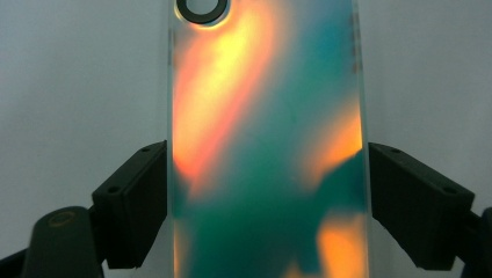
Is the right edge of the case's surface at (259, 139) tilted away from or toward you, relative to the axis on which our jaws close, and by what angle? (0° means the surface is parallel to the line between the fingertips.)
0 degrees
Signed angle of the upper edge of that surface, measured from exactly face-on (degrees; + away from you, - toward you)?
4
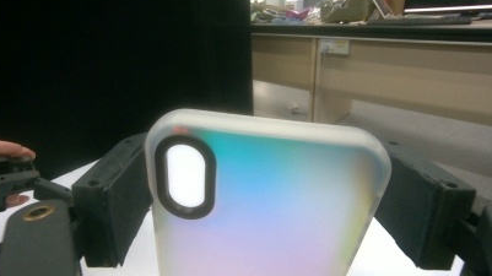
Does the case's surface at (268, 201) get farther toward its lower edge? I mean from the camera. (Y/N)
Y
